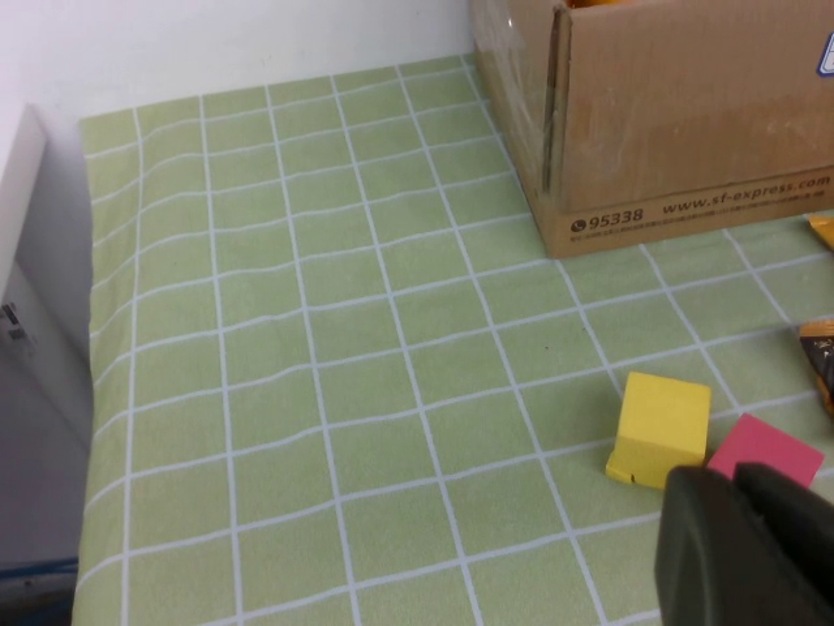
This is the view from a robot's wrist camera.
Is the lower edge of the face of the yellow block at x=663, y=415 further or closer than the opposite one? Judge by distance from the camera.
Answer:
closer
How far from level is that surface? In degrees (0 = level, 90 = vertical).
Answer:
3°
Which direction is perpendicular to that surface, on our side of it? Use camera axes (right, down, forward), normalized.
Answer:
(-0.11, -0.63, -0.77)
